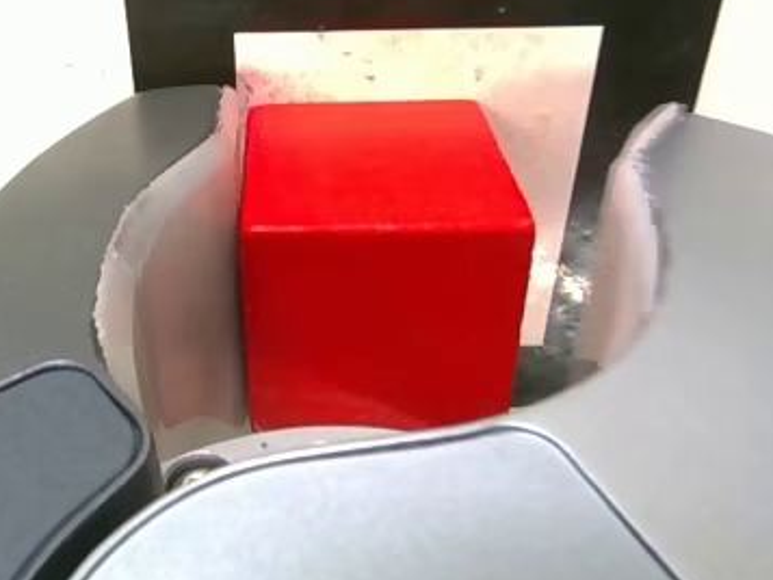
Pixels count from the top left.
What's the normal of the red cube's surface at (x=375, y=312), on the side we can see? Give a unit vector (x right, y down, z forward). [0.12, 0.57, -0.81]
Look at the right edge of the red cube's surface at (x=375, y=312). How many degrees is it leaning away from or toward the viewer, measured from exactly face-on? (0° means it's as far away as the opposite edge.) away from the viewer by 7 degrees
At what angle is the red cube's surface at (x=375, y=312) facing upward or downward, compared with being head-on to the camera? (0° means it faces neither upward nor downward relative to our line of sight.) downward by 37 degrees
